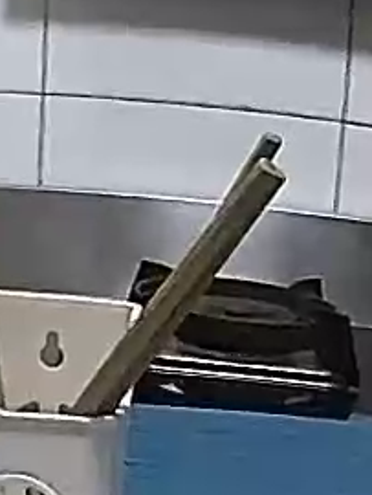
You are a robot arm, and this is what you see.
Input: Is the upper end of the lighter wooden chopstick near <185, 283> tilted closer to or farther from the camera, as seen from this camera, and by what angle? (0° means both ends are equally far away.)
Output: Closer by 28 degrees.
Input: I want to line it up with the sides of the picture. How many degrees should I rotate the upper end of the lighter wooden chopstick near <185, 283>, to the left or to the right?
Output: Turn it left by 36 degrees.
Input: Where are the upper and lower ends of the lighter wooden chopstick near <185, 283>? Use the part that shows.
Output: <287, 144> and <82, 423>
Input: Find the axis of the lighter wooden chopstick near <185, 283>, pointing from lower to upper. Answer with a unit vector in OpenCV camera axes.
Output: (0.52, -0.73, -0.44)
